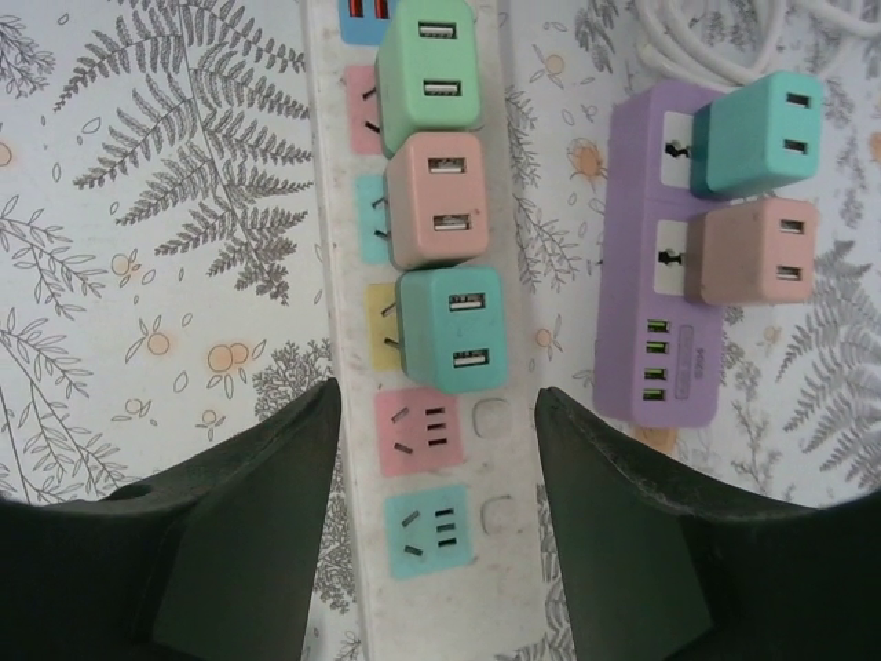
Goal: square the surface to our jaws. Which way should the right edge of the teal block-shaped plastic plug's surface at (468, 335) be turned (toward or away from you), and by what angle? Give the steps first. Normal (right, down, forward): (0.32, 0.05, -0.95)
Line between the fingertips: (1.00, 0.00, -0.01)
Result: turn it 19 degrees toward me
